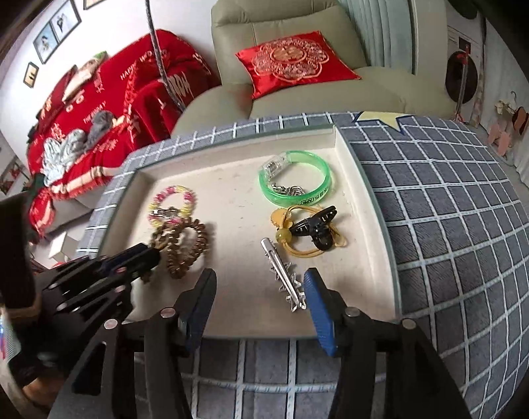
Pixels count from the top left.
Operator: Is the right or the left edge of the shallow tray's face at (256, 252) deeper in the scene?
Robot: Left
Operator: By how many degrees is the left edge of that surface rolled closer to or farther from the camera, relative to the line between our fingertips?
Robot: 13° farther
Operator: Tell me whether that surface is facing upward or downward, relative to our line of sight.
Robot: Up
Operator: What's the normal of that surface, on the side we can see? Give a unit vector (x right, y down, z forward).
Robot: (-0.20, -0.59, -0.78)
